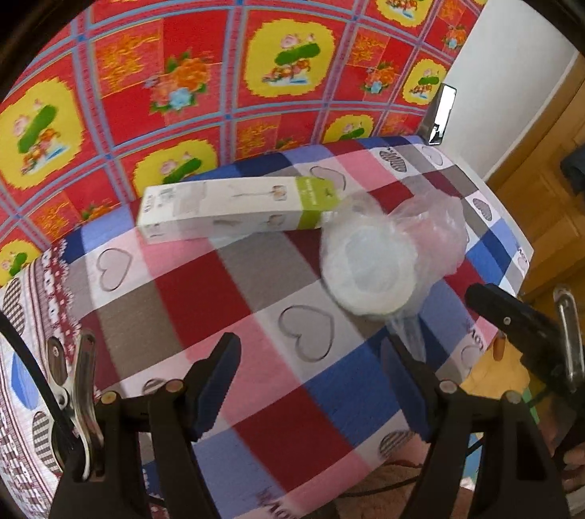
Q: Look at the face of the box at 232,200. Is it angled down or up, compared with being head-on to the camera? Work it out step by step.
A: Normal (right, down, forward): (0.17, -0.45, -0.88)
Result: up
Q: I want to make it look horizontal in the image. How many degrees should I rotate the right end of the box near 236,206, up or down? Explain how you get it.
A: Ends: right 338,199; left 136,222
Result: turn it down by 6 degrees
